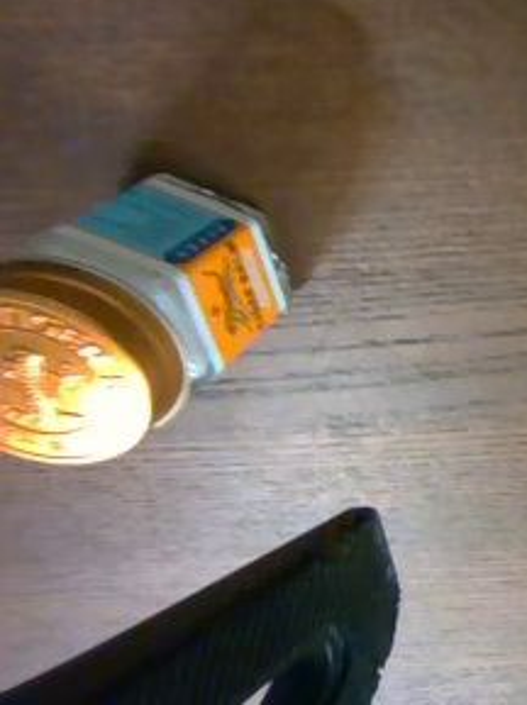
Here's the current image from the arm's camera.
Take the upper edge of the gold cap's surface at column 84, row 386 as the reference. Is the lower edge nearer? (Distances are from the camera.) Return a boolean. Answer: false
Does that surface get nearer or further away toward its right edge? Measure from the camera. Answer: nearer
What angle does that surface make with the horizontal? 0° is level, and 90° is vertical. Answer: 4 deg
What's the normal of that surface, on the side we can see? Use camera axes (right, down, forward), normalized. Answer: [-0.42, 0.49, -0.77]
